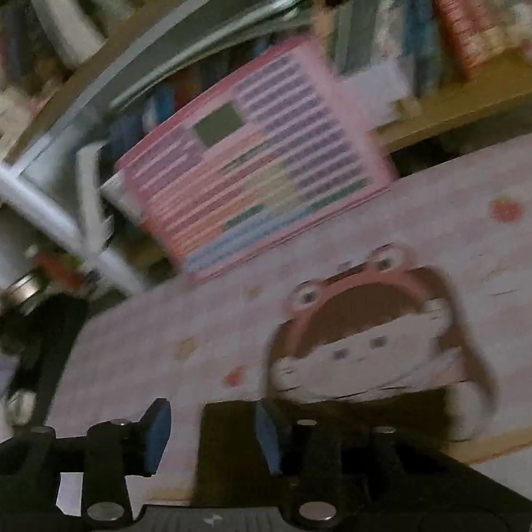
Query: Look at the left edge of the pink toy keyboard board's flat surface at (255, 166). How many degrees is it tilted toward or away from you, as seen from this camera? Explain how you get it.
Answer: Normal (right, down, forward): [-0.21, 0.32, -0.92]
Result: 13 deg away
